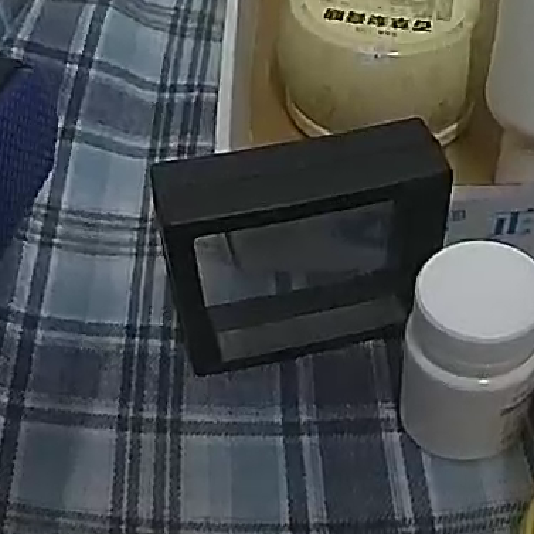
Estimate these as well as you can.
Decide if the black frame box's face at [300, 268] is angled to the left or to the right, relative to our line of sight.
to the right
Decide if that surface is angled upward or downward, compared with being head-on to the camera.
downward
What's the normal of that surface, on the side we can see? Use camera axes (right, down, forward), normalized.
x=0.24, y=0.78, z=-0.57
